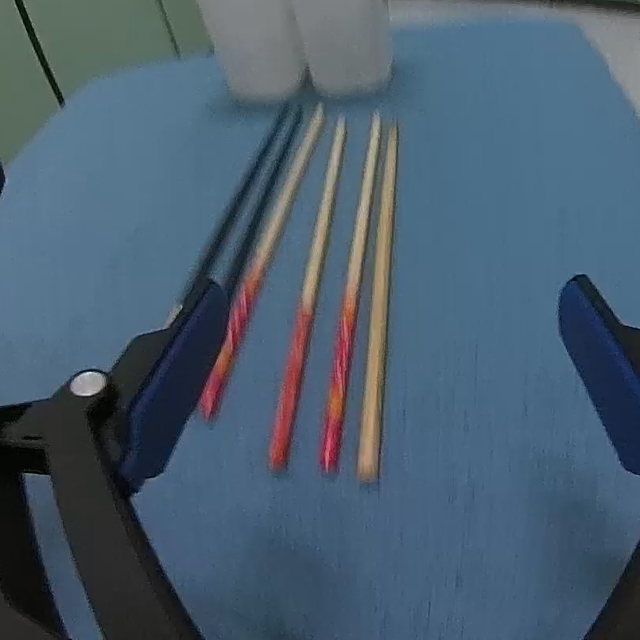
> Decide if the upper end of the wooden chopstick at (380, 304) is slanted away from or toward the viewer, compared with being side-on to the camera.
Away from the viewer.
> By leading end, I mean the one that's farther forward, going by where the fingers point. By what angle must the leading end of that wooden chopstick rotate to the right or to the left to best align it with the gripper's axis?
Turn it 3 degrees to the left.
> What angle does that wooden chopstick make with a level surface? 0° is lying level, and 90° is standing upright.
0 degrees.
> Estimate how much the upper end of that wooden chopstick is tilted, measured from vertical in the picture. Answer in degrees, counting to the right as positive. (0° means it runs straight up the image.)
4
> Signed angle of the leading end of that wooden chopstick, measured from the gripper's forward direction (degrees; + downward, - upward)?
-21
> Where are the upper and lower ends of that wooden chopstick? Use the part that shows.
(393, 123) and (367, 482)
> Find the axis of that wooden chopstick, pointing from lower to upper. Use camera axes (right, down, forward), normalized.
x=0.14, y=-0.83, z=0.54
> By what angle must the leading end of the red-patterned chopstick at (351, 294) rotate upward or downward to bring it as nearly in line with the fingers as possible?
Turn it 22 degrees downward.
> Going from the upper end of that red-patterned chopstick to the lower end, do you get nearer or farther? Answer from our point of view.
Nearer.
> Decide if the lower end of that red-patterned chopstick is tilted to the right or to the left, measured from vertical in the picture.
To the left.
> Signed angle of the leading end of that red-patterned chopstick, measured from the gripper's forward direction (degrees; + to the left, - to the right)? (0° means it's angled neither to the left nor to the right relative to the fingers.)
-4
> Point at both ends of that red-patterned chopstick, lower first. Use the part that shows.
(325, 472) and (378, 114)
